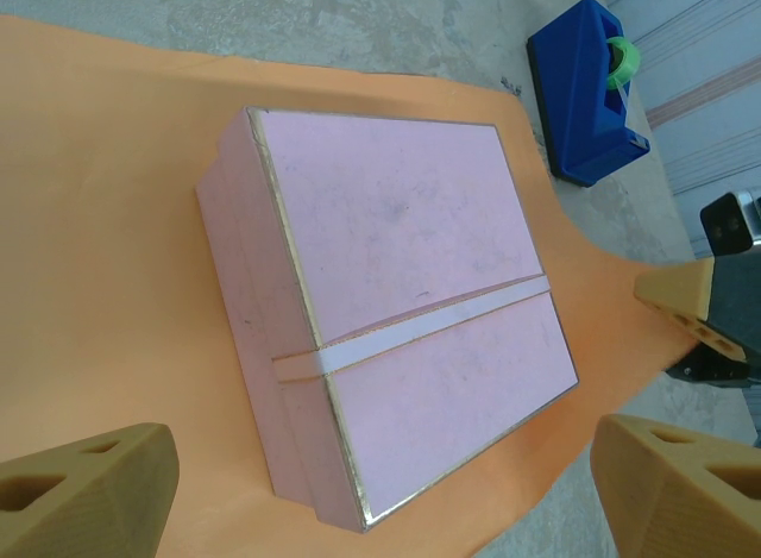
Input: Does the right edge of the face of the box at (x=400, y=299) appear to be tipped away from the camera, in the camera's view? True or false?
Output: True.
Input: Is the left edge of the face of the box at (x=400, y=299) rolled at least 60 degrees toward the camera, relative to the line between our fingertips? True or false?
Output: False.
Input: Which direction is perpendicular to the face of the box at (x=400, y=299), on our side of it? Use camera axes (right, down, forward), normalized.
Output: (0.60, -0.24, -0.76)
